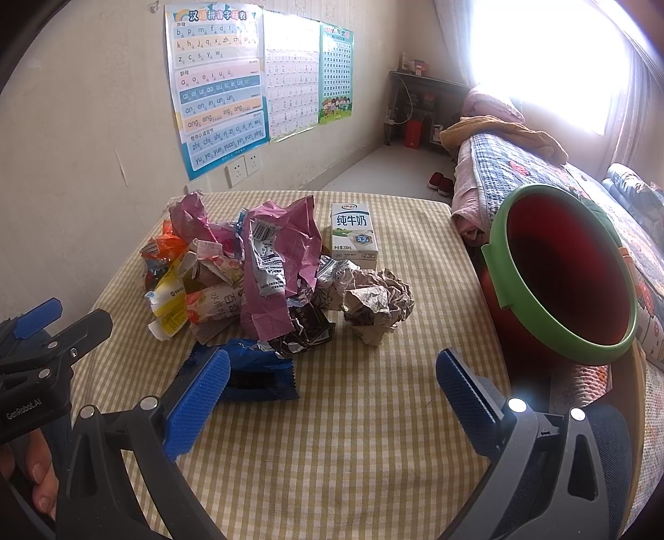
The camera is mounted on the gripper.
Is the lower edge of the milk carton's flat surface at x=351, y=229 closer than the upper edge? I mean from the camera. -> Yes
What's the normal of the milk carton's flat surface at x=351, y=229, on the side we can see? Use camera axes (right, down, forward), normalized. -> [0.02, -0.73, -0.68]
